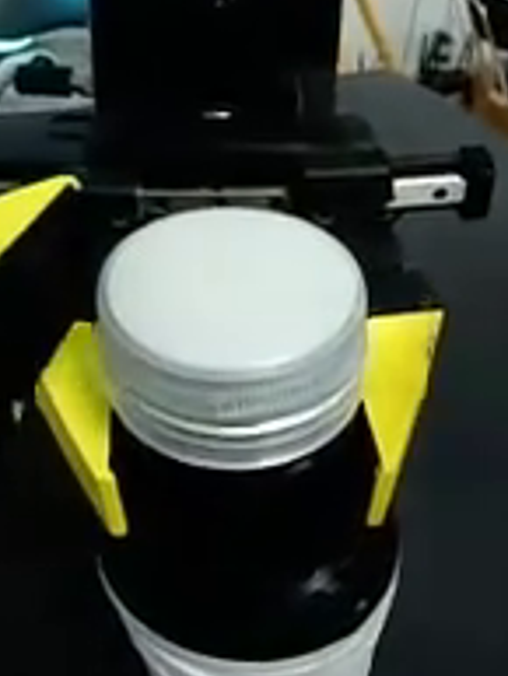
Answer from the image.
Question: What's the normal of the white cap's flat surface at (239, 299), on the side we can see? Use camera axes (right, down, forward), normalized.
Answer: x=-0.07, y=-0.62, z=-0.78

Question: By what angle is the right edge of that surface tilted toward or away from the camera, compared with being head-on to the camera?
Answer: 6 deg toward

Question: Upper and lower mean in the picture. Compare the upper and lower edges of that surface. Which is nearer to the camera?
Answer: Lower

